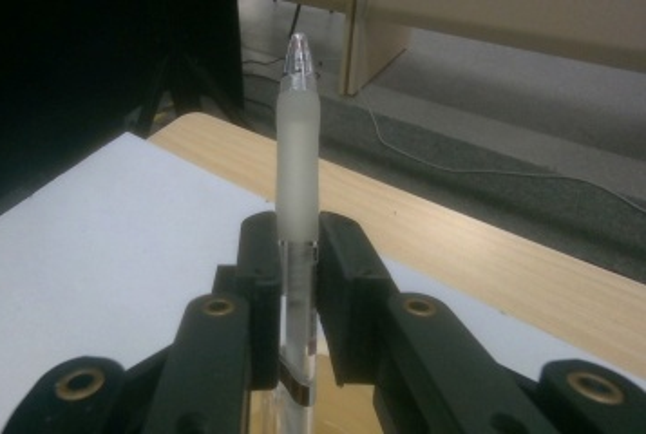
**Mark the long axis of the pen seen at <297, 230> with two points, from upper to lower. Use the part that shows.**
<297, 33> and <296, 433>

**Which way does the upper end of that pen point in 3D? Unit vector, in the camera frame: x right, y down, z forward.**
x=0.00, y=-1.00, z=0.00

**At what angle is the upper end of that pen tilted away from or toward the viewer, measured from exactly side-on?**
Toward by 2°.

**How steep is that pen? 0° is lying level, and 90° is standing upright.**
42°.

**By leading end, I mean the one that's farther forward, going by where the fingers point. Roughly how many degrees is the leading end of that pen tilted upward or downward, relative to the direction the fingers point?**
Up by 73°.

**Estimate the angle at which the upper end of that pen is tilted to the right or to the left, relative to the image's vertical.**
0°.

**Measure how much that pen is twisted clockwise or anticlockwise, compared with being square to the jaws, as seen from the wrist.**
0°.

